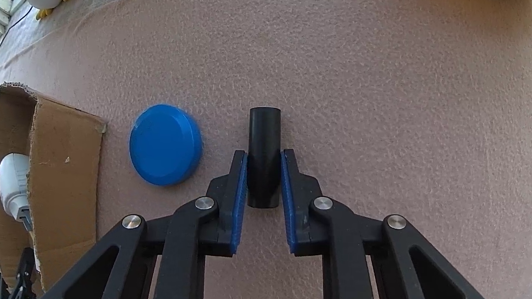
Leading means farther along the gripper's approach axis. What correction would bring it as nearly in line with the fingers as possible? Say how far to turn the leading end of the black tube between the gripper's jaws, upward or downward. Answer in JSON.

{"turn": "down", "degrees": 64}

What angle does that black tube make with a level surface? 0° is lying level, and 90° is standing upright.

5 degrees

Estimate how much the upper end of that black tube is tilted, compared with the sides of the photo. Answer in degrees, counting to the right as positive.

-1

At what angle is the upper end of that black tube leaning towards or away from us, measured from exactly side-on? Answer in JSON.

{"direction": "towards", "degrees": 4}

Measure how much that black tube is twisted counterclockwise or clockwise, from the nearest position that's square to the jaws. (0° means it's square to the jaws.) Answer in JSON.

{"direction": "CCW", "degrees": 1}

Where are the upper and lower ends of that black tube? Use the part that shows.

(263, 106) and (265, 208)

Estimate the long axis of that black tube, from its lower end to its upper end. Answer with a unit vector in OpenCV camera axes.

[-0.02, -1.00, -0.03]

